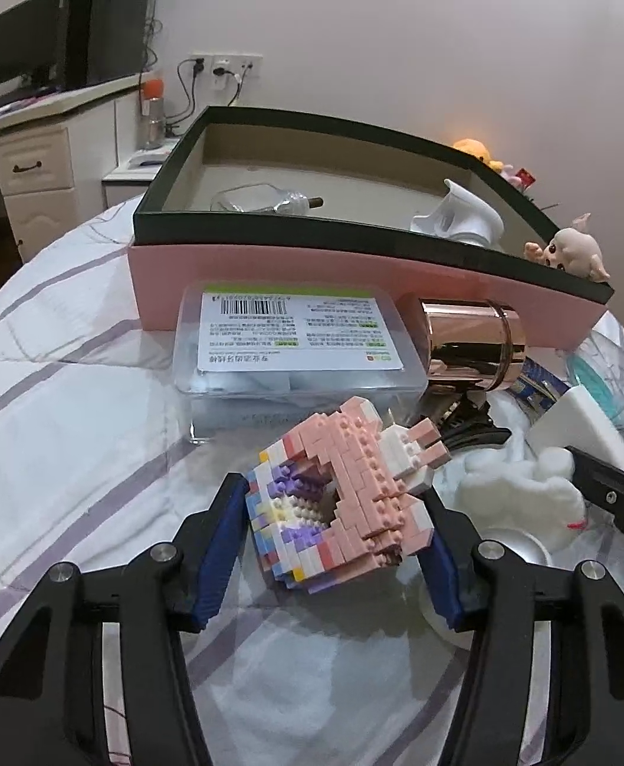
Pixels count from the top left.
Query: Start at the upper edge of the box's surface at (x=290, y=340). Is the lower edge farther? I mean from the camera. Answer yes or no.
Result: no
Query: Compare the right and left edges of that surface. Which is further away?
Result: right
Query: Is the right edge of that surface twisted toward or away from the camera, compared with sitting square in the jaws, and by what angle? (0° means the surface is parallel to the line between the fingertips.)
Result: 11° away
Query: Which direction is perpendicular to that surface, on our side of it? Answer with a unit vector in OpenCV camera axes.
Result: (0.17, -0.58, -0.80)
